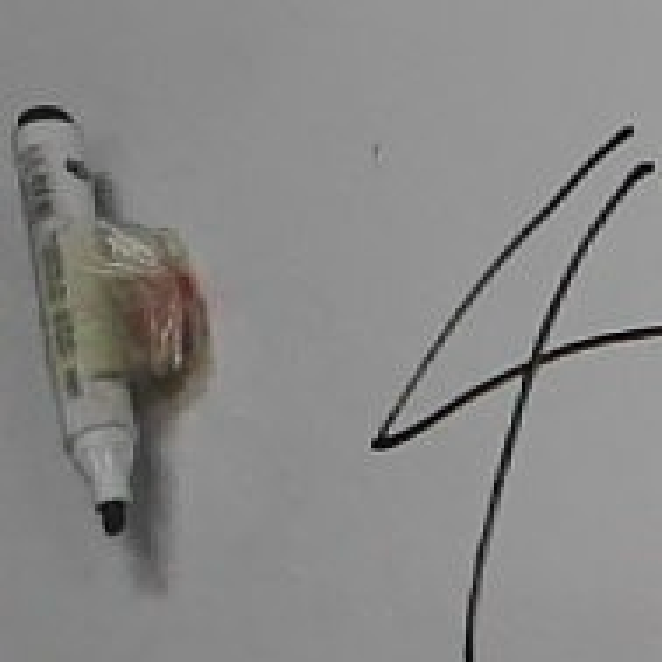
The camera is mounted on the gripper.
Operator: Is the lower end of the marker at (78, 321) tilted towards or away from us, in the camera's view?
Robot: towards
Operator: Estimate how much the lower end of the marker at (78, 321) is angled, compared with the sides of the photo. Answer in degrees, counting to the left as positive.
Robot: -11
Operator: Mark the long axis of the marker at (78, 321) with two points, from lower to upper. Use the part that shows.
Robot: (119, 533) and (36, 106)
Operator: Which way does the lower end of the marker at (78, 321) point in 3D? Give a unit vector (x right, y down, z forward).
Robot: [0.21, 0.81, -0.55]
